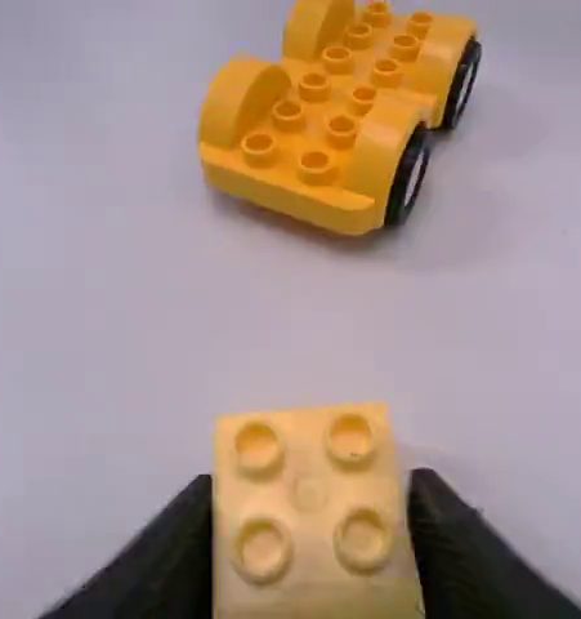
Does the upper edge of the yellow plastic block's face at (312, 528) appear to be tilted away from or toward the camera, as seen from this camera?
away

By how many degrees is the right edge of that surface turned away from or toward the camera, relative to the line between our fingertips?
3° away

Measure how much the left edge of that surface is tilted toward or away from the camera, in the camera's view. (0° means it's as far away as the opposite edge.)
2° toward

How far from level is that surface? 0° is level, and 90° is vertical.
3°

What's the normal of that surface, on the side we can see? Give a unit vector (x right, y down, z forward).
[0.00, -0.53, -0.85]

